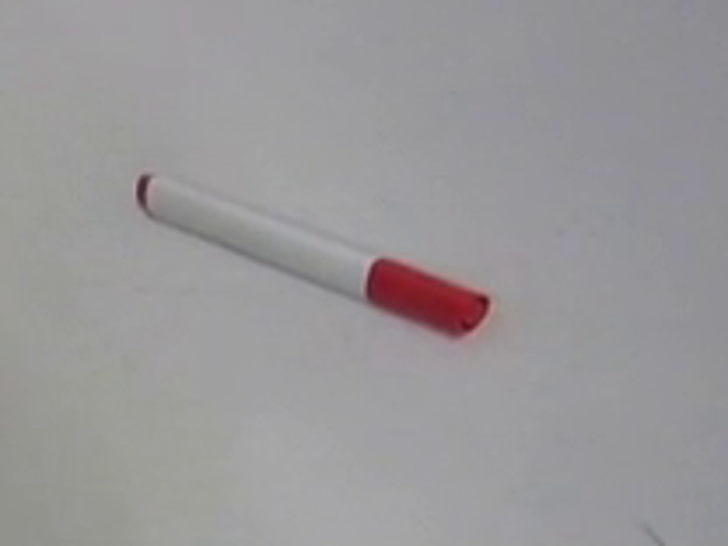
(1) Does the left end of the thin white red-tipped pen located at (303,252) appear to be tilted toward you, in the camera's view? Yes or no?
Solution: No.
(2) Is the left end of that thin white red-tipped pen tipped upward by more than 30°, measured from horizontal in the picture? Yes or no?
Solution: No.
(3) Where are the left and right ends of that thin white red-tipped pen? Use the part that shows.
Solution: (135,189) and (484,320)
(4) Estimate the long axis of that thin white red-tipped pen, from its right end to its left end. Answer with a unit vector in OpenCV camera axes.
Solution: x=-0.73, y=-0.33, z=0.60
